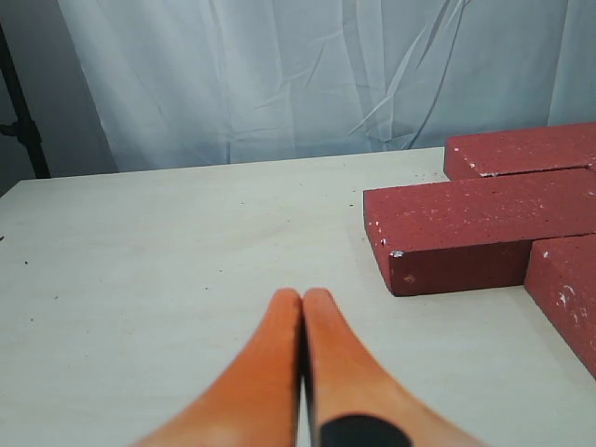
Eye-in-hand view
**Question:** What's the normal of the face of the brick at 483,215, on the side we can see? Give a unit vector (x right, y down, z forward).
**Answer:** (-0.10, -0.86, -0.51)

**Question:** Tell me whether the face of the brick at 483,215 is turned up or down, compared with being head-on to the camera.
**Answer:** up

